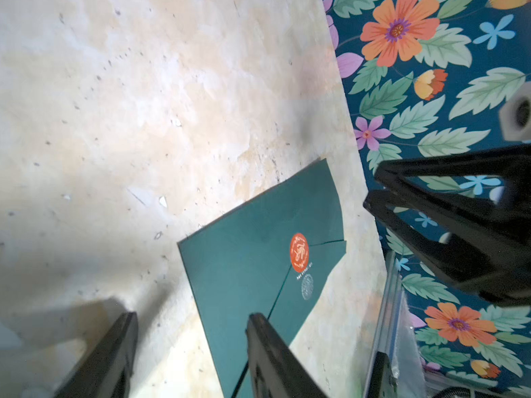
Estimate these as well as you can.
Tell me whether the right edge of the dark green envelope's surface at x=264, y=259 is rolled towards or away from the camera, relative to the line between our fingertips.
Away from the camera
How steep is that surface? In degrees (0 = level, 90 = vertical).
1°
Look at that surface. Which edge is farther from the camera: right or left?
The right edge
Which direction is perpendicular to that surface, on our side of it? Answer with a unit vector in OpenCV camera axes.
x=0.85, y=-0.11, z=-0.52
